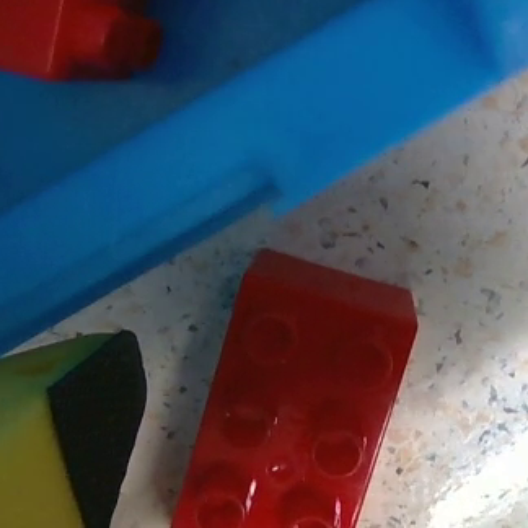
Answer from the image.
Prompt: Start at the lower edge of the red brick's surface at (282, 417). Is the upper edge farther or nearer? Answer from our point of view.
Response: nearer

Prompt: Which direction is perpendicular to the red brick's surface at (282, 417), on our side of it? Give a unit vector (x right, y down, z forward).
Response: [-0.18, 0.25, -0.95]

